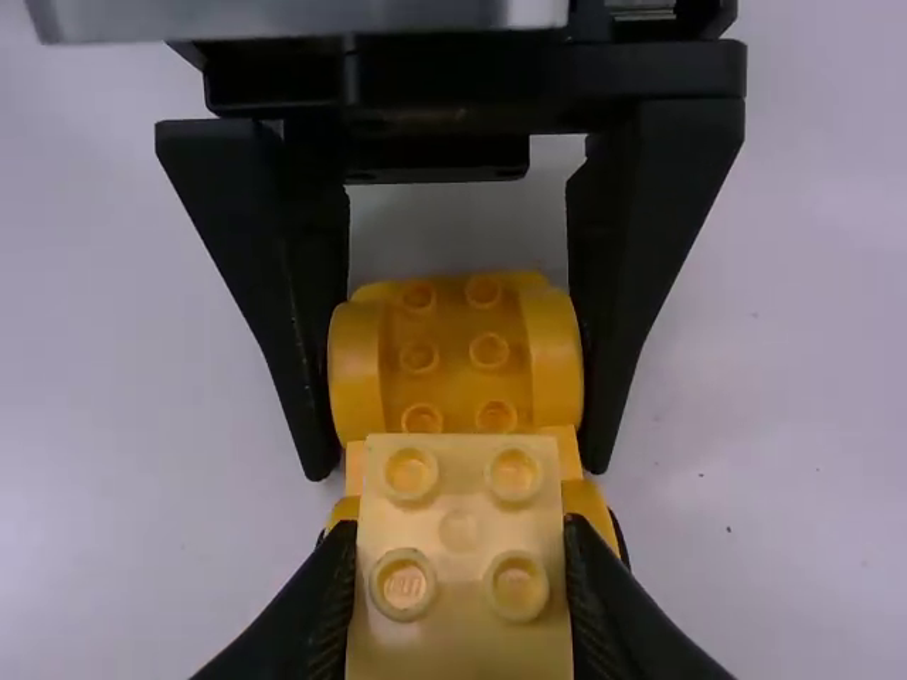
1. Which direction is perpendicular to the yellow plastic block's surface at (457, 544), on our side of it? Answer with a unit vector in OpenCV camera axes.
(-0.03, -0.45, -0.89)
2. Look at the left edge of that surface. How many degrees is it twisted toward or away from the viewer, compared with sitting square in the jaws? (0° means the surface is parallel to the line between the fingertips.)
away from the viewer by 1 degree
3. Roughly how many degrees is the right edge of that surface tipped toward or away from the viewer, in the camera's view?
toward the viewer by 1 degree
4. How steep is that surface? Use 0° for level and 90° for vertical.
1 degree
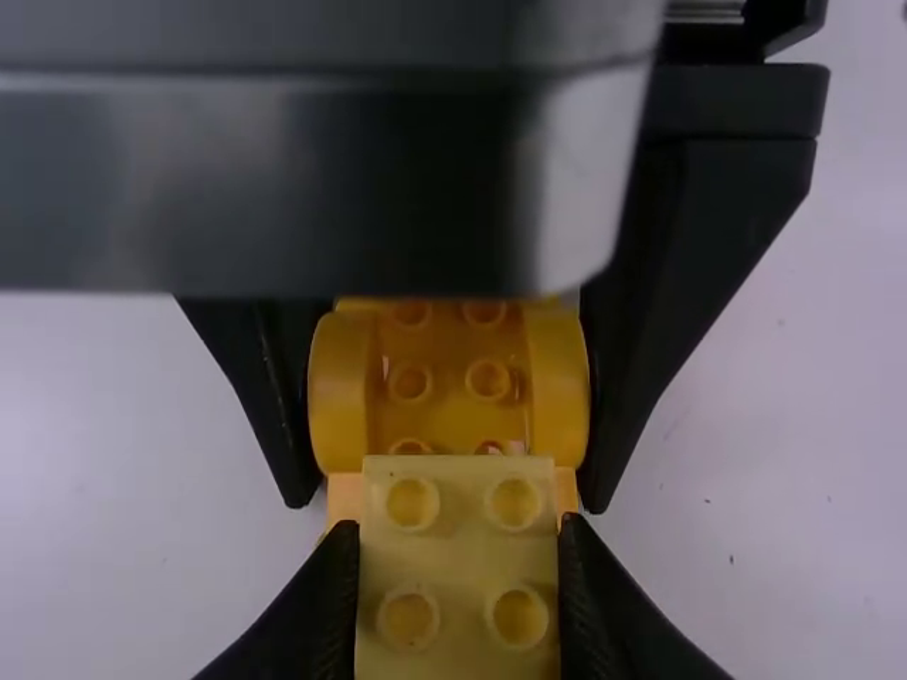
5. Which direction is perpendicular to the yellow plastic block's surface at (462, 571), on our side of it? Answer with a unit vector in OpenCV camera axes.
(0.06, -0.38, -0.92)
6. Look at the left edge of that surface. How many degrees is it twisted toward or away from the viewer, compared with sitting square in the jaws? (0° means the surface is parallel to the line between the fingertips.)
toward the viewer by 4 degrees
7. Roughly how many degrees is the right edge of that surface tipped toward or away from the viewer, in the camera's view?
away from the viewer by 4 degrees
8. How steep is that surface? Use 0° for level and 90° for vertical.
7 degrees
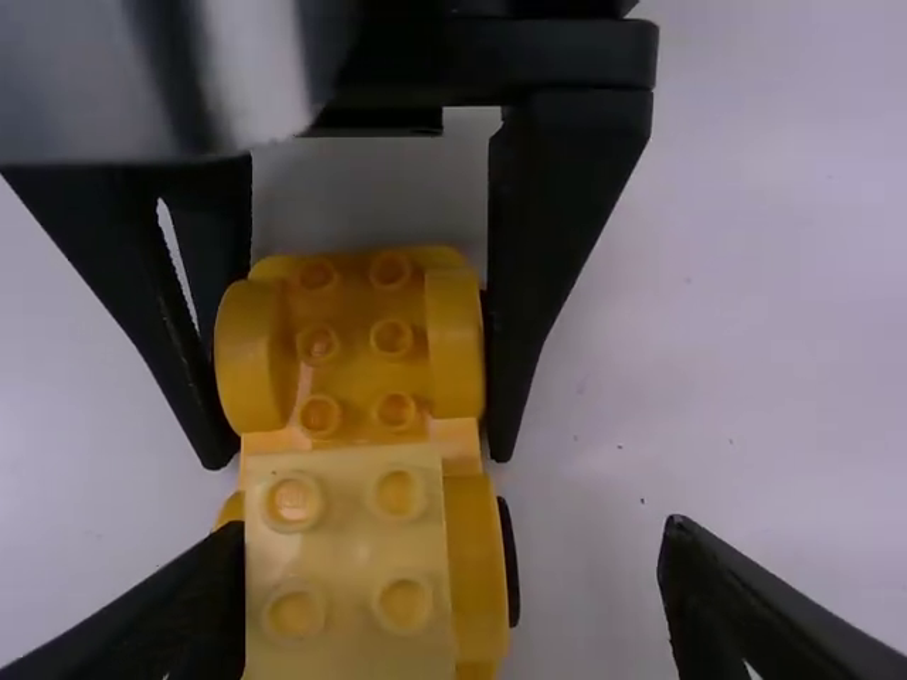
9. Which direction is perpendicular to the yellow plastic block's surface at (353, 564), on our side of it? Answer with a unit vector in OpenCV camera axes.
(0.07, -0.28, -0.96)
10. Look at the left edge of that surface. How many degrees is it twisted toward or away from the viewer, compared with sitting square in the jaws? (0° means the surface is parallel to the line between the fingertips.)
toward the viewer by 5 degrees
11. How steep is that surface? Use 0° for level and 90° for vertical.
3 degrees
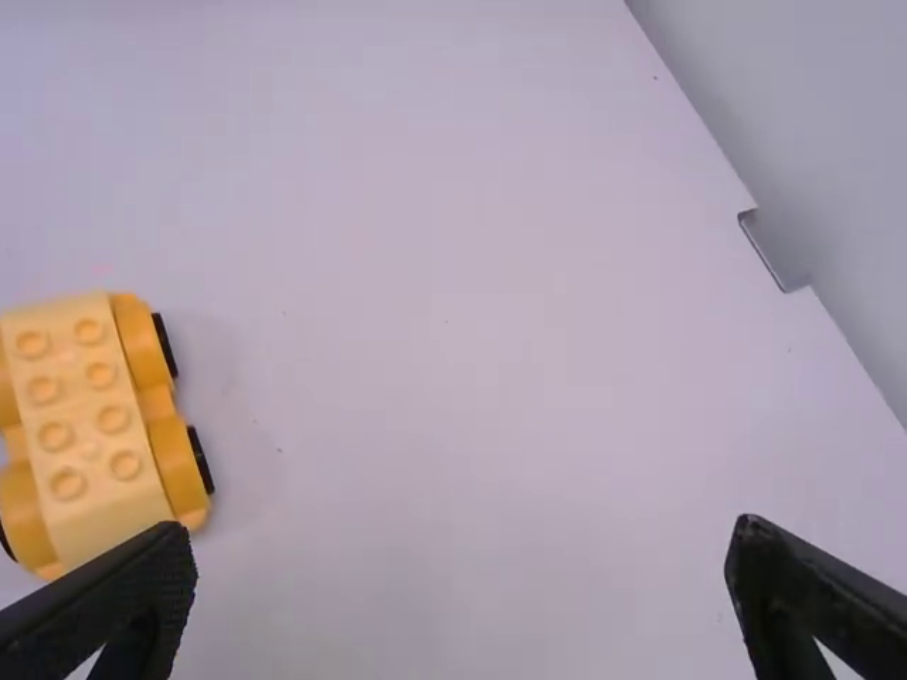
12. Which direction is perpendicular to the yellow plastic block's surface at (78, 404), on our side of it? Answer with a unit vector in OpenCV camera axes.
(0.34, -0.36, -0.87)
